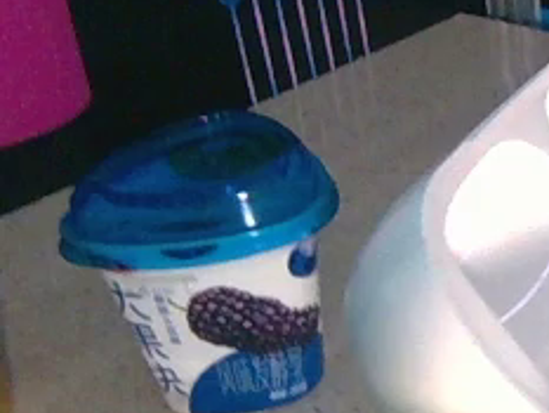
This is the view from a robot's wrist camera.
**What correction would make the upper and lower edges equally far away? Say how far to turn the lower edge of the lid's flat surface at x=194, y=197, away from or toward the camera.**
Turn it 50 degrees away from the camera.

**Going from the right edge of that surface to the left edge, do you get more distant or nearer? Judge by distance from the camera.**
More distant.

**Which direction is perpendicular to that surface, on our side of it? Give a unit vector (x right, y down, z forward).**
(-0.18, -0.73, -0.65)

